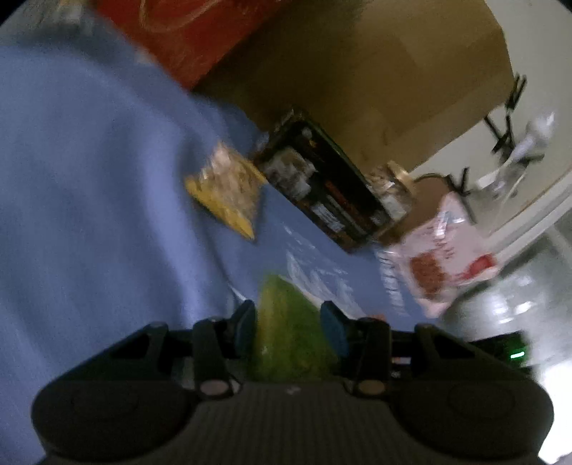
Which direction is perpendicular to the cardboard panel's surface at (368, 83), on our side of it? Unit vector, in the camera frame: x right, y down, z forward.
x=0.05, y=0.66, z=-0.75
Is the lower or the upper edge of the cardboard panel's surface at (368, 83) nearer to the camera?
upper
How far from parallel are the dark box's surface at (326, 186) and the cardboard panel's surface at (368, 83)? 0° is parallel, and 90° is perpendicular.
7 deg
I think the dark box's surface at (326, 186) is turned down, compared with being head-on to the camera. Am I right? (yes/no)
yes
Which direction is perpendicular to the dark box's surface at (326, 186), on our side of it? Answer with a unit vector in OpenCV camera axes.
x=0.04, y=0.56, z=-0.83
